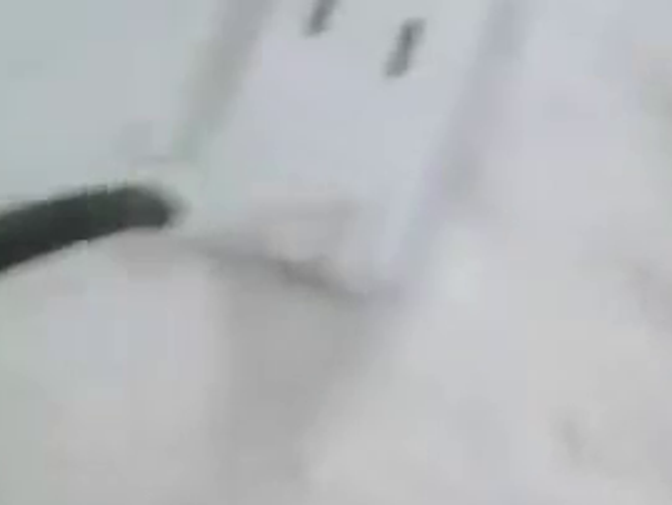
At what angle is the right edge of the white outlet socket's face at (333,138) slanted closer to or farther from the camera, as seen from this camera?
closer to the camera by 13 deg
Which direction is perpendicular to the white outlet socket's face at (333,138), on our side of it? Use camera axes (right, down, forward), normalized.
(-0.22, 0.07, -0.97)
